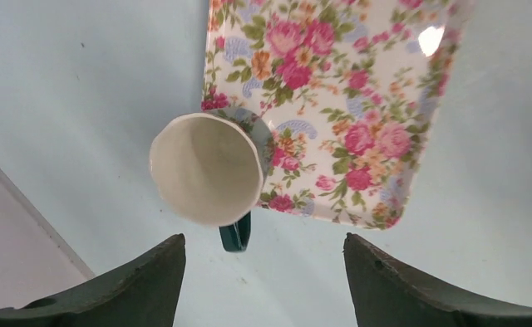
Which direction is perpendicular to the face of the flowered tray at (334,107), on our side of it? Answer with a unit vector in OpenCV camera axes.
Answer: (-0.15, 0.24, -0.96)
